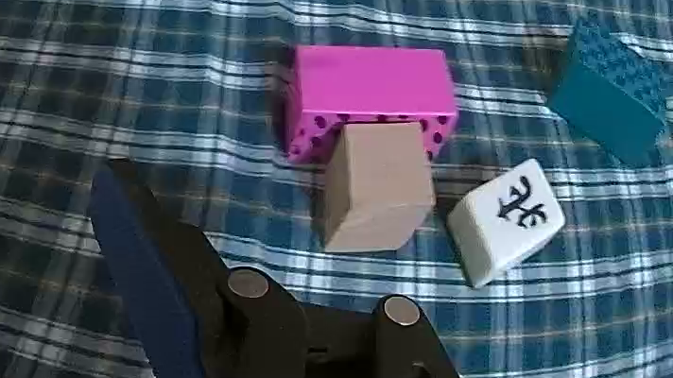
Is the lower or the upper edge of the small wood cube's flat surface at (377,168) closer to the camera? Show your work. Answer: Normal (right, down, forward): [0.24, -0.50, -0.83]
Result: the lower edge
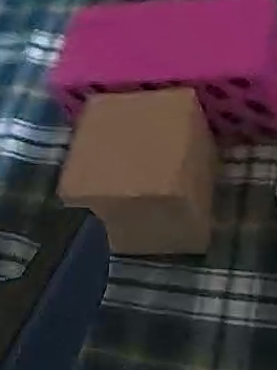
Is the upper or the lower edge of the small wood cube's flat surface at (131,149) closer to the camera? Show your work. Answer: Normal (right, down, forward): [-0.33, -0.49, -0.80]
Result: the lower edge
